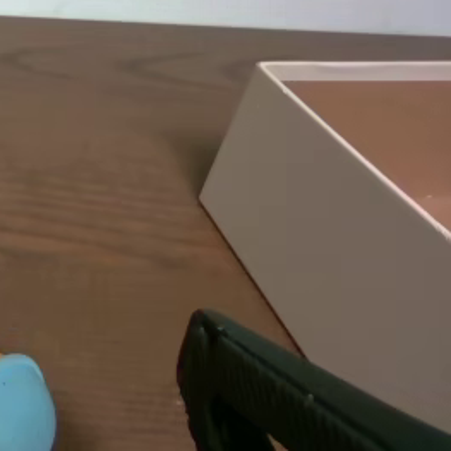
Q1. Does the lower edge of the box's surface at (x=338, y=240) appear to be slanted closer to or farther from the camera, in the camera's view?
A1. farther from the camera

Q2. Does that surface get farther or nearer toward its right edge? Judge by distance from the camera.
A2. nearer

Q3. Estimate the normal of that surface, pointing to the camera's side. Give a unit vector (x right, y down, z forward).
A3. x=-0.83, y=0.14, z=-0.54

